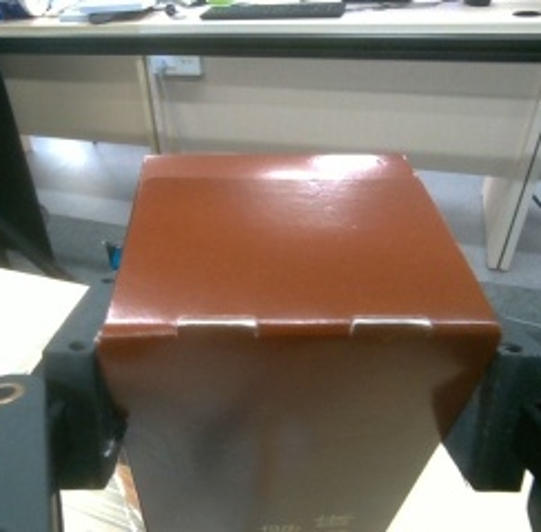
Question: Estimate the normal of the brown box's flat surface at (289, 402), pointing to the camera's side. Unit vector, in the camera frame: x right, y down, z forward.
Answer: (0.08, 0.63, -0.77)

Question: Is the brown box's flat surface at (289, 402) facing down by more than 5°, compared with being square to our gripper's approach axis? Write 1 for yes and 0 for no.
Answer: 1

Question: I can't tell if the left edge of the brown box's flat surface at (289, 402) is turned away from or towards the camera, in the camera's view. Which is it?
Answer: Towards the camera.

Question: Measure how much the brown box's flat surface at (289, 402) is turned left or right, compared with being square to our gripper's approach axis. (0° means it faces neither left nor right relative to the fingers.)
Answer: 1° right.

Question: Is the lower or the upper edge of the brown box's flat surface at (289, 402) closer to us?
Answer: The upper edge.

